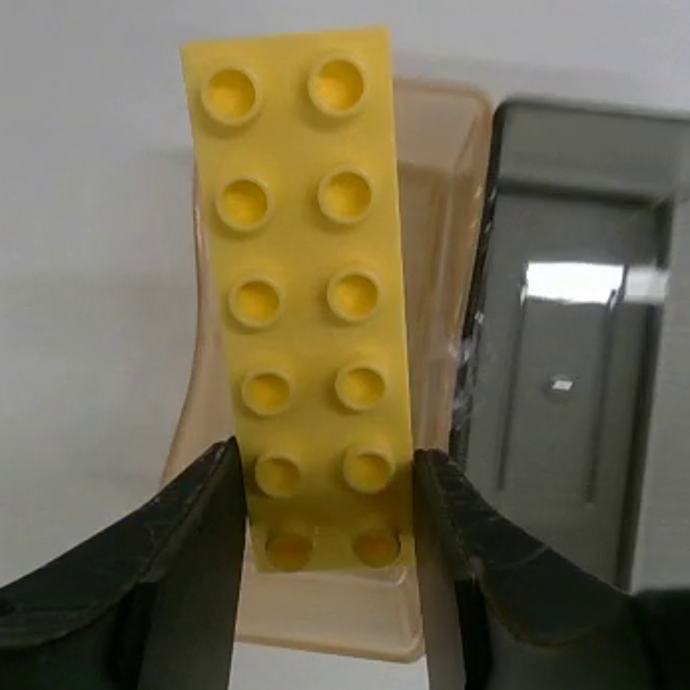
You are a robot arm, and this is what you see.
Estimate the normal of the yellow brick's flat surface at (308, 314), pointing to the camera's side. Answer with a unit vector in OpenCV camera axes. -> [-0.03, 0.29, -0.96]
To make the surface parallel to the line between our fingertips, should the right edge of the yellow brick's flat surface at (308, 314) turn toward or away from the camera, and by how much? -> 0°.
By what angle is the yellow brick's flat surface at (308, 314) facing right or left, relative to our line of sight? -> 4° left.
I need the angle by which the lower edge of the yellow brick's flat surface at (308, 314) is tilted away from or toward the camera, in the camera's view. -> 15° away from the camera.
